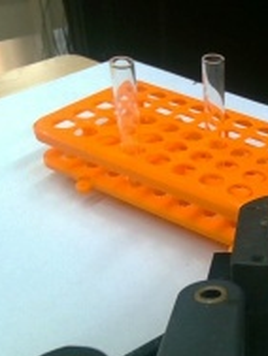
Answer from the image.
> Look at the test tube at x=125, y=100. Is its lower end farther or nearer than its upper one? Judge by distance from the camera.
Farther
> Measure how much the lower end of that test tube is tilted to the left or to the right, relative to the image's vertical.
To the right by 5 degrees
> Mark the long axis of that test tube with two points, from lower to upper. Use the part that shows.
x=129, y=142 and x=122, y=57
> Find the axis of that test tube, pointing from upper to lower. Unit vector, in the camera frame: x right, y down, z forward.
x=0.04, y=0.71, z=0.71
